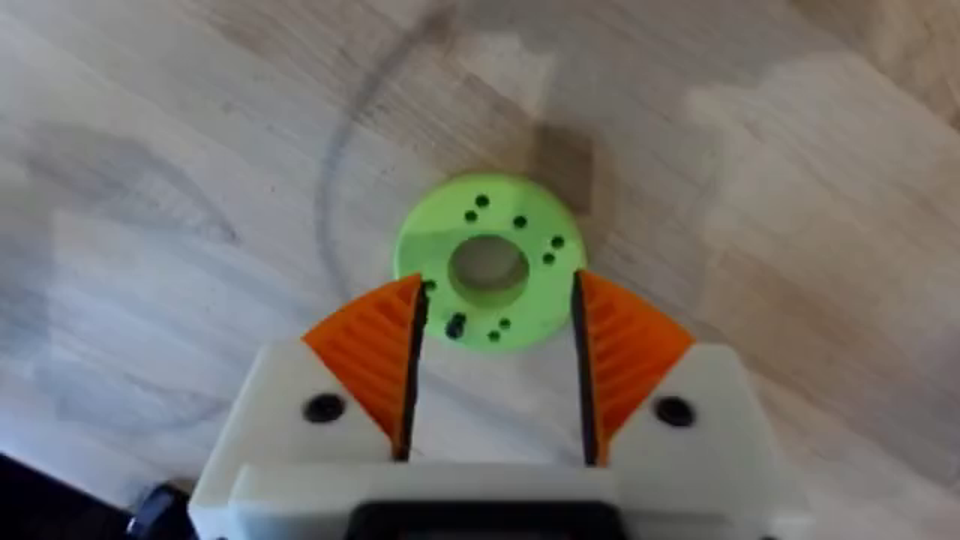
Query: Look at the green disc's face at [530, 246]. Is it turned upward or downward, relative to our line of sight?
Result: down
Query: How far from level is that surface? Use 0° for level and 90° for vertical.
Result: 0°
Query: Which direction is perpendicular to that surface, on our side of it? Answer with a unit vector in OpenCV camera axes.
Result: (-0.08, 0.40, -0.91)
